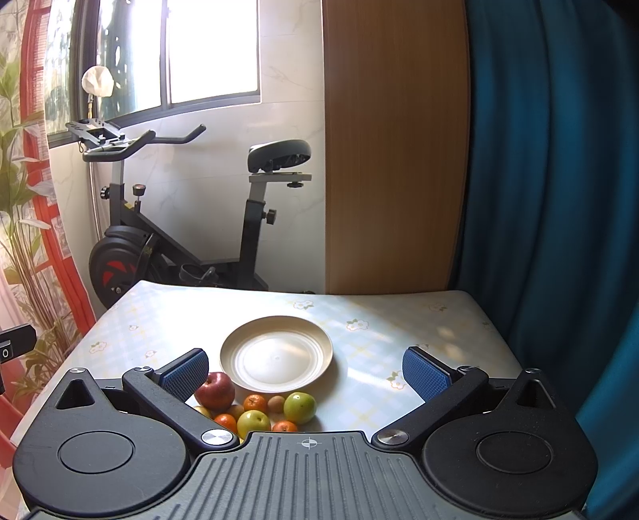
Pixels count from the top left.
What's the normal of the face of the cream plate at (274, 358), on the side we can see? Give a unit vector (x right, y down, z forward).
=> x=-0.02, y=-0.89, z=-0.45
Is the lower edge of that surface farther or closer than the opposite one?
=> Closer.
